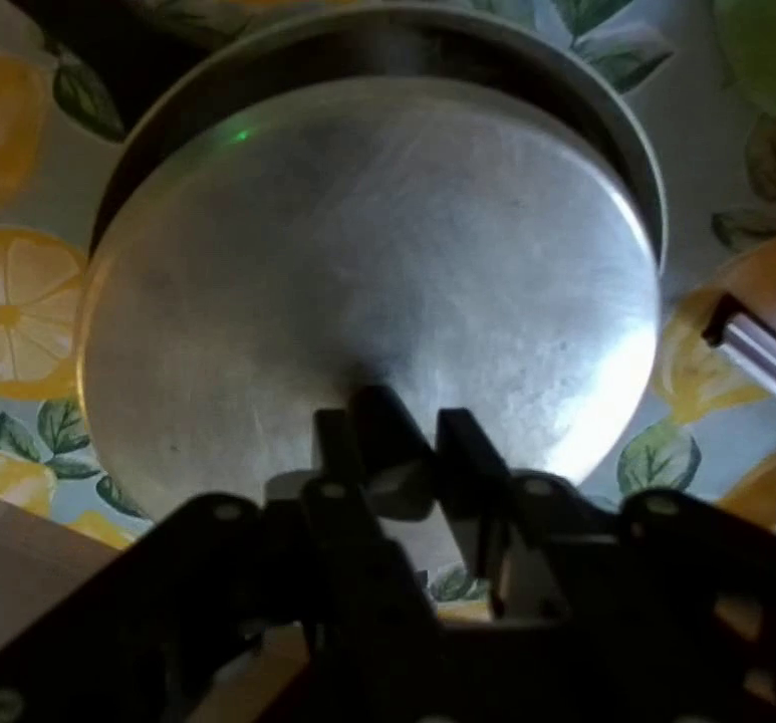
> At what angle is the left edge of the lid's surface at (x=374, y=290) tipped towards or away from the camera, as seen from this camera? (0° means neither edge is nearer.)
12° towards the camera.
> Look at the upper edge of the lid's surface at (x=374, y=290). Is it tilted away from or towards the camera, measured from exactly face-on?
Towards the camera.
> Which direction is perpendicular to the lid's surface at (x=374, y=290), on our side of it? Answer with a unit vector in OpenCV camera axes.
[0.21, 0.46, -0.86]
